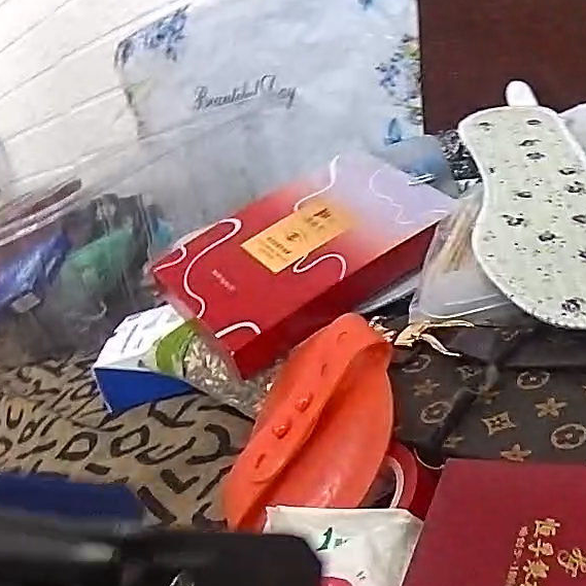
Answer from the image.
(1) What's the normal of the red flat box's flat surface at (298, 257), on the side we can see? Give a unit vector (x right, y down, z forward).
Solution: x=-0.25, y=-0.75, z=-0.61
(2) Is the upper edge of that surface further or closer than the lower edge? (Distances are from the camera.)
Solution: further
